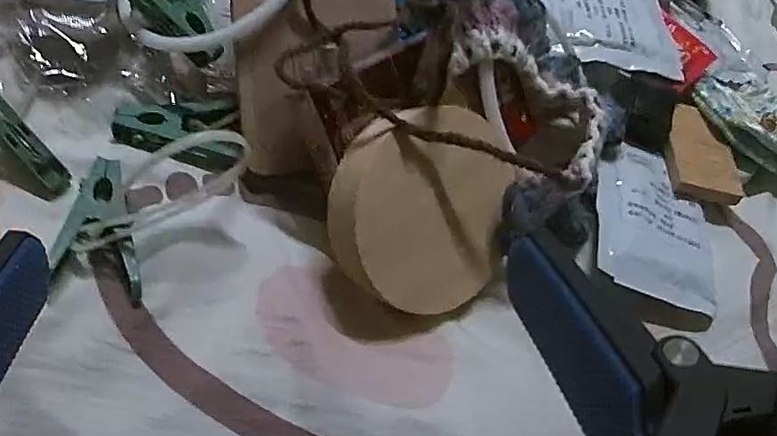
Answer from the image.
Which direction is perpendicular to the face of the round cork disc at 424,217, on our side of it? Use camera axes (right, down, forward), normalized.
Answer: (0.49, 0.12, -0.86)
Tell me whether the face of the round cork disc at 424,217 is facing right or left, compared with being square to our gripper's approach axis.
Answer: Right
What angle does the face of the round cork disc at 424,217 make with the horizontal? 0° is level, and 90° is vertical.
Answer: 36 deg
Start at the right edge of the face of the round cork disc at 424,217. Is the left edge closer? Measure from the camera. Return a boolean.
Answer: True
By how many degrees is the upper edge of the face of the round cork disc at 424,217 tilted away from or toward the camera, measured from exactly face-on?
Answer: Toward by 8 deg
